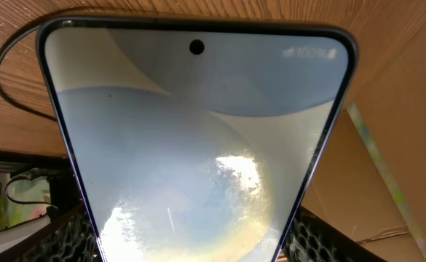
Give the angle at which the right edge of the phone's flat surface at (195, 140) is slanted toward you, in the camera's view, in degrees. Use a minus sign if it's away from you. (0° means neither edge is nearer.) 0
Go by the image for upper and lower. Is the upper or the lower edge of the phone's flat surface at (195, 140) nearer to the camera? Upper.
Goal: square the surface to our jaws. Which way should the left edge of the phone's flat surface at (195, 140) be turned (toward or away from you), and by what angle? 0°.
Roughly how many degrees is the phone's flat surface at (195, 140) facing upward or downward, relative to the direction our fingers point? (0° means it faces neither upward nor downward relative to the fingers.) 4° down.
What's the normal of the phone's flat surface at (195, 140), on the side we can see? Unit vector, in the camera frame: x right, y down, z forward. [0.06, 0.50, -0.86]
